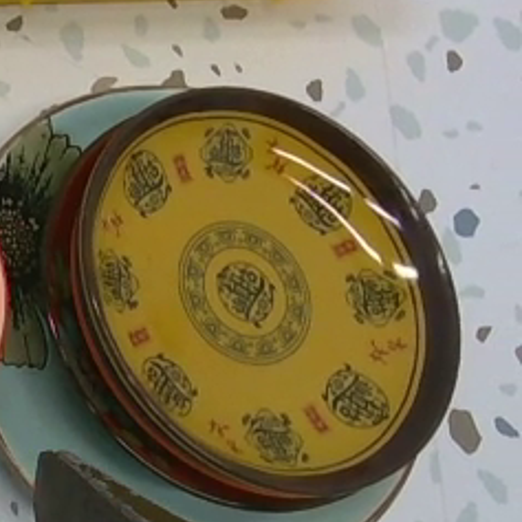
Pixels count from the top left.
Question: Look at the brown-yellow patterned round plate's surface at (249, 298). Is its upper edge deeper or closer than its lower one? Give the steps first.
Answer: Normal (right, down, forward): x=0.60, y=-0.34, z=-0.72
Result: deeper

